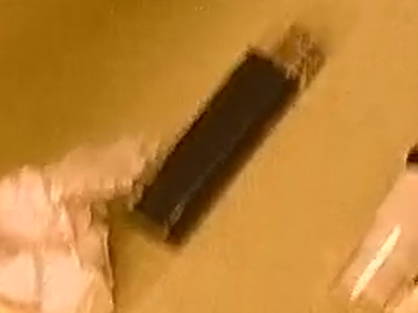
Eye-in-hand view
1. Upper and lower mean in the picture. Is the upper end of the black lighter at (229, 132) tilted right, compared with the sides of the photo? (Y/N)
Y
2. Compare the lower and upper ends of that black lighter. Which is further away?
upper
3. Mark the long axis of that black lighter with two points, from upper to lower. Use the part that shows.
(309, 35) and (151, 230)
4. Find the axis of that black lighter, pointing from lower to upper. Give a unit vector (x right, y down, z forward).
x=0.59, y=-0.73, z=0.35
